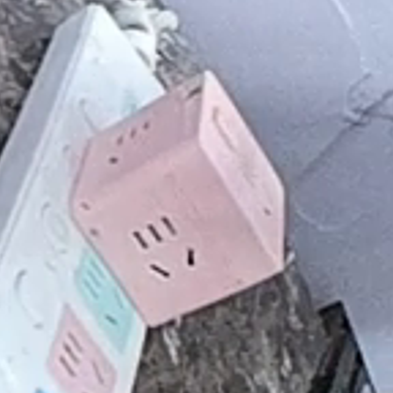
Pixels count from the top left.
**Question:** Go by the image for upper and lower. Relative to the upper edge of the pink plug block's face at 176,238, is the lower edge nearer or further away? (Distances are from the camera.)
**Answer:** Further away.

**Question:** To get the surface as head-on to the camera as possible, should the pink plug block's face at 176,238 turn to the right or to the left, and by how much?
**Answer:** Turn it 9 degrees to the right.

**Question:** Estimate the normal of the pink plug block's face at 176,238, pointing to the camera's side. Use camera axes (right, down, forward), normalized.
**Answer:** (-0.10, 0.52, -0.85)

